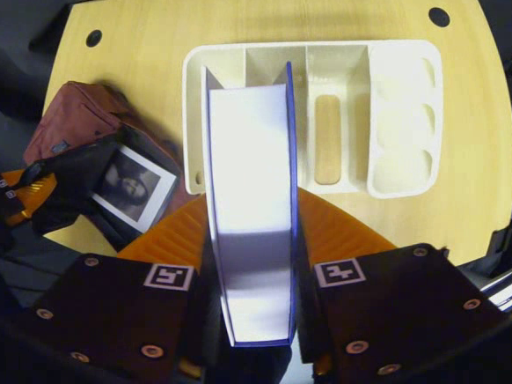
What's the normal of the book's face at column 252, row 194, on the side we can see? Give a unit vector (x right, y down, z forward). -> (-0.01, 0.22, -0.98)
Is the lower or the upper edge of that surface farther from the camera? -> the lower edge
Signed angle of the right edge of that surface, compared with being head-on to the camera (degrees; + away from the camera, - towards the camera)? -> -1
